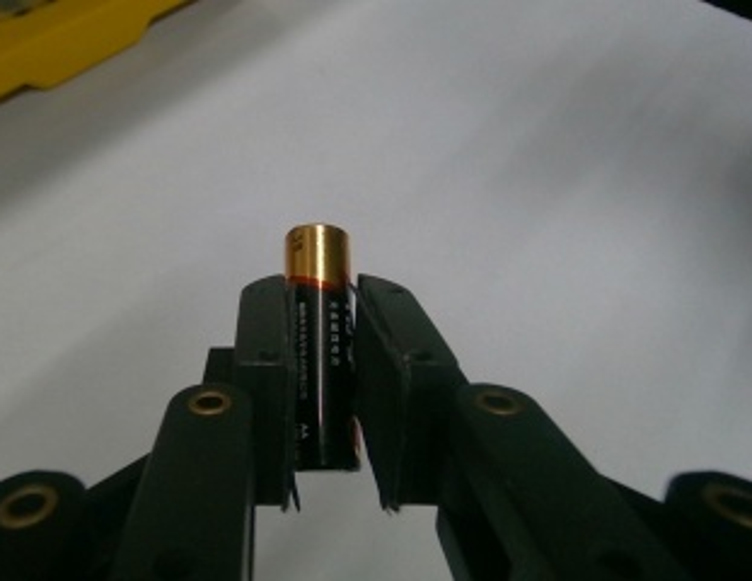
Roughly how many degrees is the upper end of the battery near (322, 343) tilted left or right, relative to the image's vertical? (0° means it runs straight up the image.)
3° left.

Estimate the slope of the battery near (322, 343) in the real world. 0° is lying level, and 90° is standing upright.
12°.

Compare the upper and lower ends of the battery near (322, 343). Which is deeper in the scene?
The upper end.

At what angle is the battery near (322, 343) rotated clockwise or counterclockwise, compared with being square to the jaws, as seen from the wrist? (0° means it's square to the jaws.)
2° counterclockwise.

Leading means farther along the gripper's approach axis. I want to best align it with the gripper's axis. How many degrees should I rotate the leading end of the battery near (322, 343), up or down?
Turn it 54° down.

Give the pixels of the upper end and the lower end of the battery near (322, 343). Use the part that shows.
(316, 224) and (329, 468)

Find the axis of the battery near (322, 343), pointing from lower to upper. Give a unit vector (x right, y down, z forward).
[-0.08, -0.95, 0.28]

